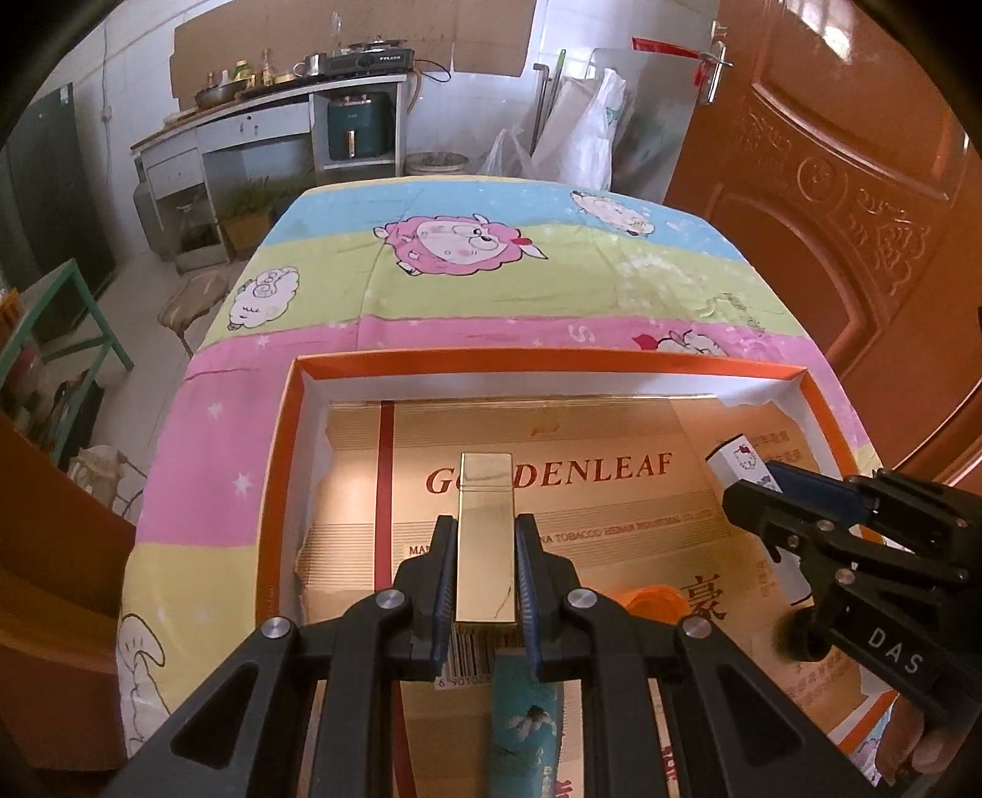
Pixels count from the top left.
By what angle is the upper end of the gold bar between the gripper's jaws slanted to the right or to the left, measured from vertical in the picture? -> 1 degree to the right
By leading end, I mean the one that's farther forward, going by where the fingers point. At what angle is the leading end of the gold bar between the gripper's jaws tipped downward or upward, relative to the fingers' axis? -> 38 degrees upward
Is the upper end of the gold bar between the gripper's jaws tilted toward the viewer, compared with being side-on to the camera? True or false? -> False
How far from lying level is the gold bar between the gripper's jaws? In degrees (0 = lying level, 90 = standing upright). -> 2 degrees
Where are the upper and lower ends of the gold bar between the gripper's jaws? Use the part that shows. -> (487, 453) and (485, 623)
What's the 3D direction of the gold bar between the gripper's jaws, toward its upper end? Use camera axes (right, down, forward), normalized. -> (0.00, -0.75, 0.66)
